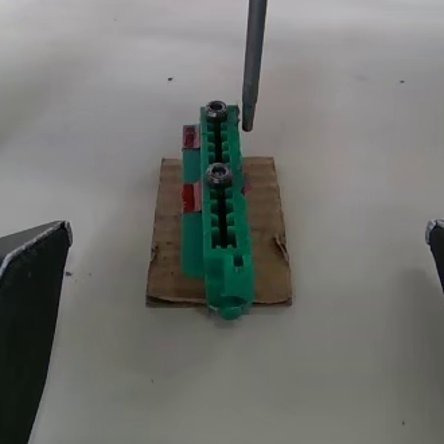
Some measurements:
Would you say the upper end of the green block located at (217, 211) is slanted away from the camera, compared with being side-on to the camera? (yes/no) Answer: yes
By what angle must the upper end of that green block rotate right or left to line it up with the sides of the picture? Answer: turn it right by 6 degrees
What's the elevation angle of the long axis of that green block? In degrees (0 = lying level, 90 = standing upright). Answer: 4 degrees
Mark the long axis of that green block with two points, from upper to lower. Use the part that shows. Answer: (206, 103) and (228, 319)
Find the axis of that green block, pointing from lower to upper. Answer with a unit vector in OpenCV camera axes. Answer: x=-0.08, y=-0.79, z=0.60
